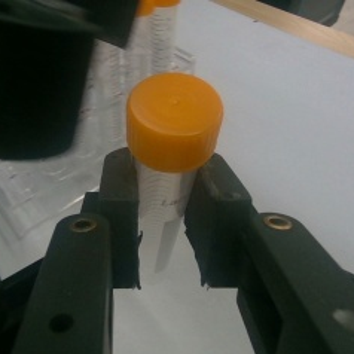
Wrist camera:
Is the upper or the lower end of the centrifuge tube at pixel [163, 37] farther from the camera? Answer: lower
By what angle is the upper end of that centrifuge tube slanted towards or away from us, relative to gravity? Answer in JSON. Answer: {"direction": "towards", "degrees": 3}
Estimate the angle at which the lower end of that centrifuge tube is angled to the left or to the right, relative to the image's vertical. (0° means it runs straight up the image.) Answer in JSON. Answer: {"direction": "left", "degrees": 3}
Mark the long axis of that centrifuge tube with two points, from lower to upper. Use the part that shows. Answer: [161, 72] and [164, 0]
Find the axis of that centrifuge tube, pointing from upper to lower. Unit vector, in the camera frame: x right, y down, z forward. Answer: (-0.08, 0.62, 0.78)
